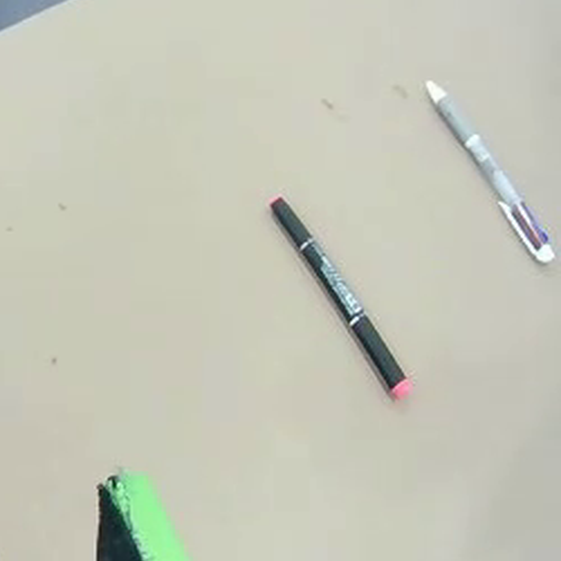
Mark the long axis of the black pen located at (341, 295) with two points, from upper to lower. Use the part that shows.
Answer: (273, 199) and (403, 395)
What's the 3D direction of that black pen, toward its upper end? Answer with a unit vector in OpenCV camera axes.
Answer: (-0.55, -0.78, 0.30)
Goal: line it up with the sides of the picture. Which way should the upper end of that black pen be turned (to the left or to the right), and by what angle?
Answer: turn it to the right by 34°
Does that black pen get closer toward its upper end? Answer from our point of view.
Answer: no
